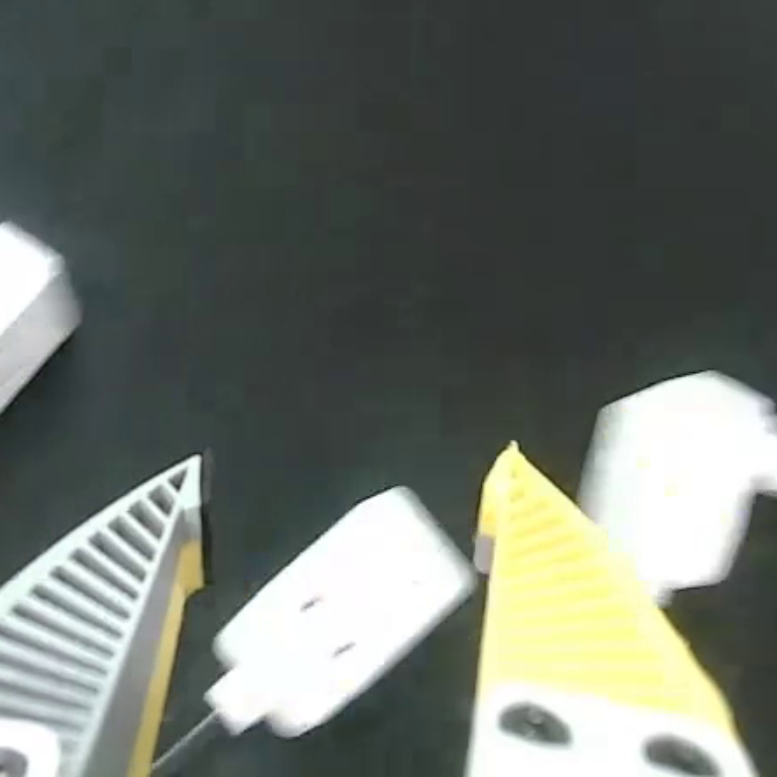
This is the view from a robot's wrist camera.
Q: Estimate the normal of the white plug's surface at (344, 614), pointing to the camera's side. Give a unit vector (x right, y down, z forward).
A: [0.23, -0.29, -0.93]
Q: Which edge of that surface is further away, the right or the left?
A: right
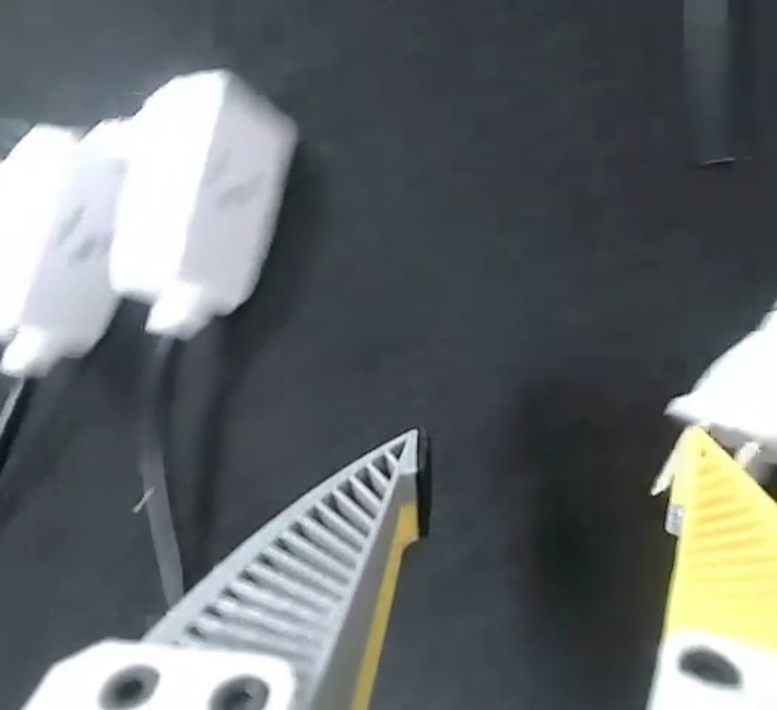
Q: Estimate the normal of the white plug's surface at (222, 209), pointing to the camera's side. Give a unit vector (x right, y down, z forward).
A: [0.81, 0.10, -0.58]
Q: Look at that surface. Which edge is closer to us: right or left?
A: left
